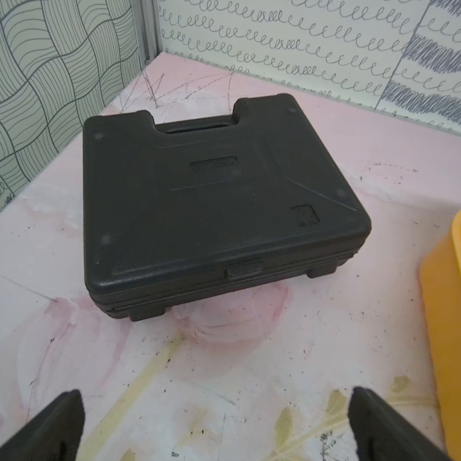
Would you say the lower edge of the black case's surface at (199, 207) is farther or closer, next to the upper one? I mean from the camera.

Closer

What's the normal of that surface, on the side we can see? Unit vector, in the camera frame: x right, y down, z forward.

[0.08, -0.57, -0.82]

